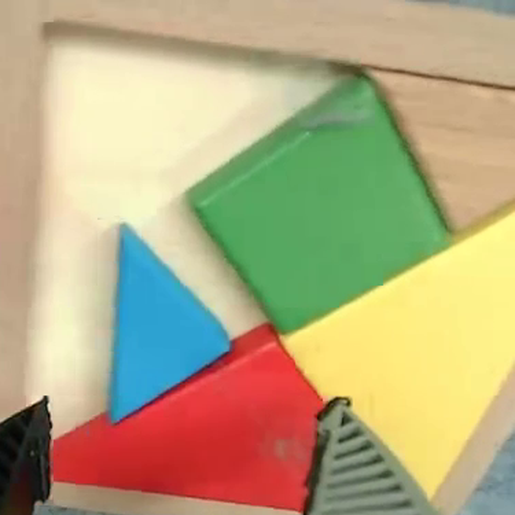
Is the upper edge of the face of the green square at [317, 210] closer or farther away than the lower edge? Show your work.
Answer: Normal (right, down, forward): (0.21, 0.43, -0.88)
Result: Closer
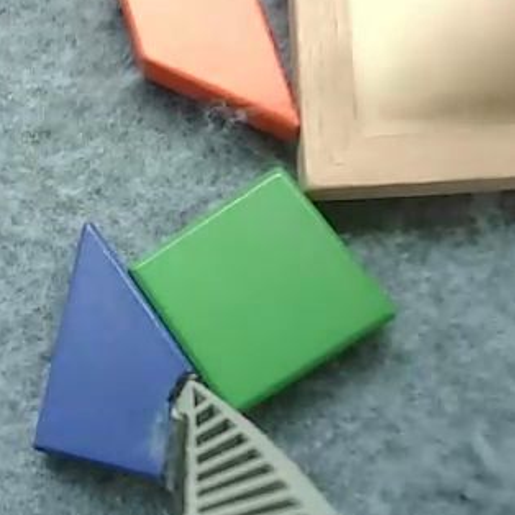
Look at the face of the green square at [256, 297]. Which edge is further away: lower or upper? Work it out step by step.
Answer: Normal (right, down, forward): (0.10, -0.24, -0.97)
Result: The upper edge
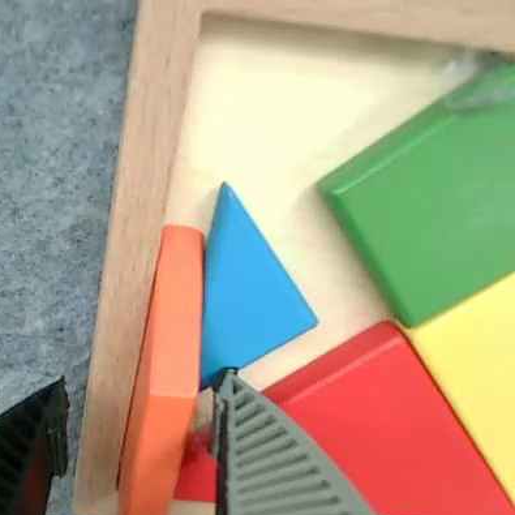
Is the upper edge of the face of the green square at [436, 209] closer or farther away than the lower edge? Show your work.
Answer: Normal (right, down, forward): (0.23, 0.34, -0.91)
Result: Closer
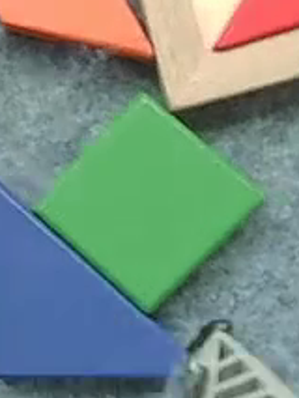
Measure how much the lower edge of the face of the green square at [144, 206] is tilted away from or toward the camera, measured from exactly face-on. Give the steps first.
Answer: Normal (right, down, forward): (0.04, -0.02, -1.00)
Result: 1 deg toward the camera
